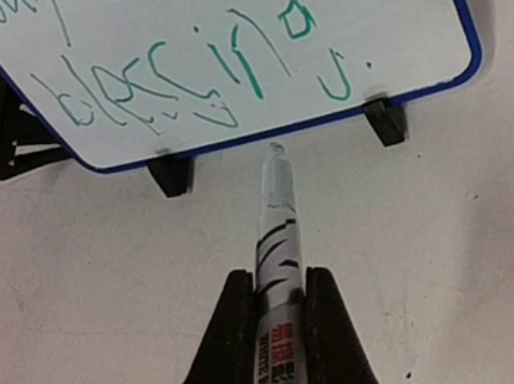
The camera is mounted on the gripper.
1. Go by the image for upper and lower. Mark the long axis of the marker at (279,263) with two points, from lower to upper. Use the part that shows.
(281,383) and (277,143)
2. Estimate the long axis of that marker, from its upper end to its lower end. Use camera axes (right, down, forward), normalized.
[-0.03, 0.55, -0.84]
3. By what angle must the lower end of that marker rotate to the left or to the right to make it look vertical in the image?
turn it left by 1°
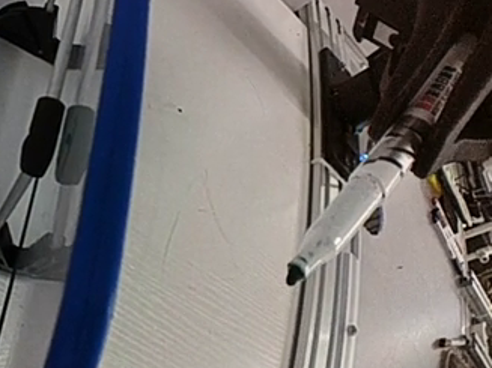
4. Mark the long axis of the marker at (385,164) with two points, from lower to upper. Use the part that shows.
(289,284) and (468,33)
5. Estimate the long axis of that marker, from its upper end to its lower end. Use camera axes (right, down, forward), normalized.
[-0.62, 0.56, -0.55]
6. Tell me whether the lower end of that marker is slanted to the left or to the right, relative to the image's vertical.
left
